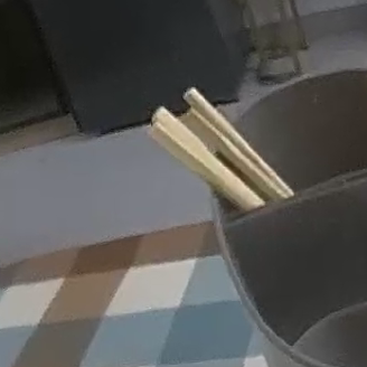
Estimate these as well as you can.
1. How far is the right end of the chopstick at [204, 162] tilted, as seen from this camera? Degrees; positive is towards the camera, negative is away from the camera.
-16
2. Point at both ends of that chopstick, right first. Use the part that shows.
[256, 210] and [150, 116]
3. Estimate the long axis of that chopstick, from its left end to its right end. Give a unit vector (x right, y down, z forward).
(0.73, 0.63, 0.27)
